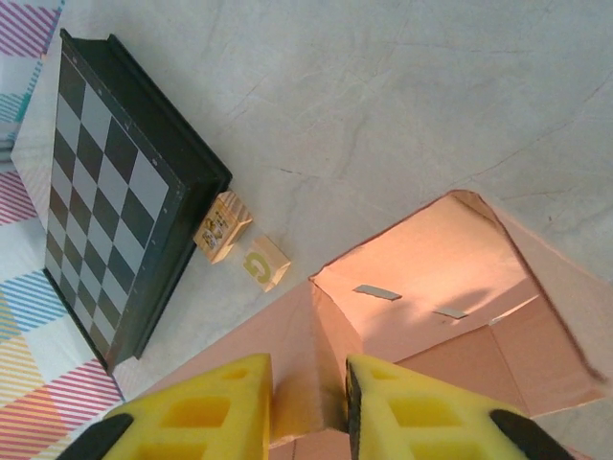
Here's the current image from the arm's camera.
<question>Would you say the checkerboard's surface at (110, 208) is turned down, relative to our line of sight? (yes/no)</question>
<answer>Yes.</answer>
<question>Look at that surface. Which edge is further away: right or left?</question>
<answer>Left.</answer>
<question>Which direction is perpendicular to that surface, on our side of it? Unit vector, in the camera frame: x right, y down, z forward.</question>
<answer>x=-0.59, y=0.29, z=-0.75</answer>
